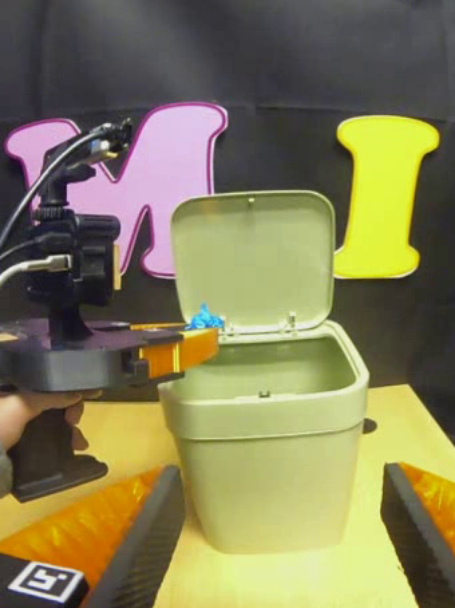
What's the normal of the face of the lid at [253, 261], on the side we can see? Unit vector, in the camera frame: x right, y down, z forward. [-0.02, 0.44, -0.90]
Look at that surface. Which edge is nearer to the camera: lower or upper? Upper.
